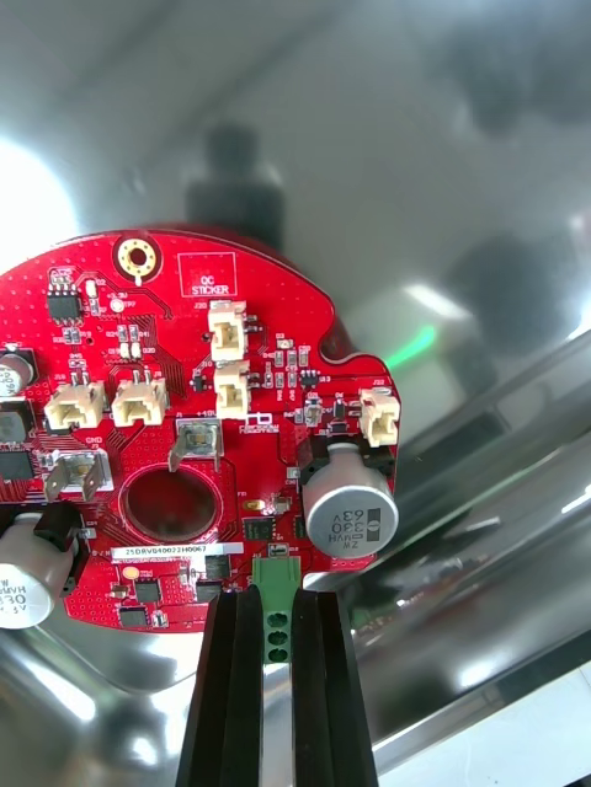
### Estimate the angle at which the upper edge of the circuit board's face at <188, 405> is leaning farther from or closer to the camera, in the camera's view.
26° closer to the camera.

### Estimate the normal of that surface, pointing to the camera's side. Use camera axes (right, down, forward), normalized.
[0.13, 0.41, -0.90]

